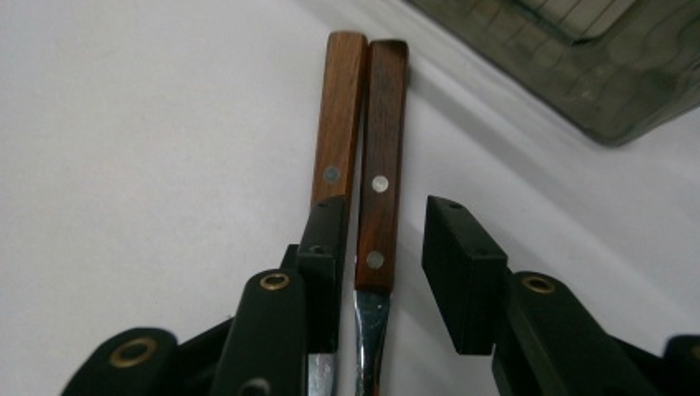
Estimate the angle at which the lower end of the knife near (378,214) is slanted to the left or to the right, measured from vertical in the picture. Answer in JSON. {"direction": "left", "degrees": 4}
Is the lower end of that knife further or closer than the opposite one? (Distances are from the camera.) Closer
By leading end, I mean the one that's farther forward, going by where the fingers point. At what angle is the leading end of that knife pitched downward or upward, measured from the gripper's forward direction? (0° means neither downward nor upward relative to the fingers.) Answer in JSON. {"direction": "up", "degrees": 62}
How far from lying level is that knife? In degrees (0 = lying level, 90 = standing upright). 3 degrees
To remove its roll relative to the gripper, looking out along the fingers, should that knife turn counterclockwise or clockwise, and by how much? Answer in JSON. {"turn": "CCW", "degrees": 5}
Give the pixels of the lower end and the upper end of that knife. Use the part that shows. (367,395) and (389,40)
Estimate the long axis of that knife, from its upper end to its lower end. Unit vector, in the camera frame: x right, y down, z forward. x=-0.08, y=0.98, z=-0.18
